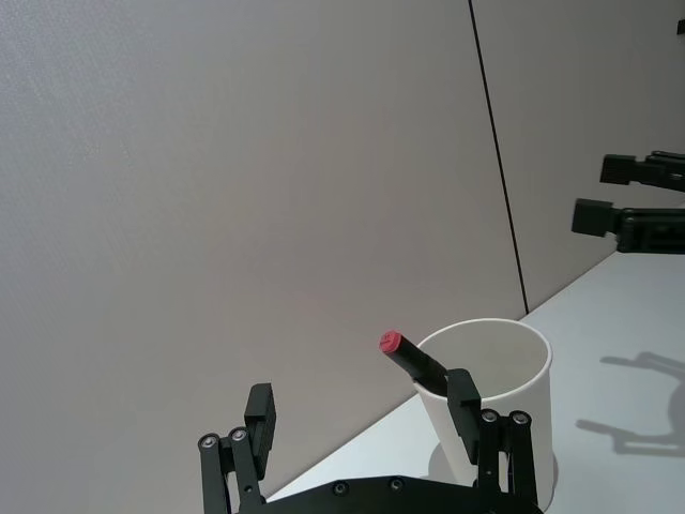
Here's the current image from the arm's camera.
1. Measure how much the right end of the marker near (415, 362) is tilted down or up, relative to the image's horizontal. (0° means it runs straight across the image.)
39 deg down.
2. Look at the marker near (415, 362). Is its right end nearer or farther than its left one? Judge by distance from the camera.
Farther.
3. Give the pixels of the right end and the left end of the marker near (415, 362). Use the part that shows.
(449, 390) and (382, 336)
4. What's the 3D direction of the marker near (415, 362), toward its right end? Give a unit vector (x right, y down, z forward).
x=0.73, y=0.63, z=0.27
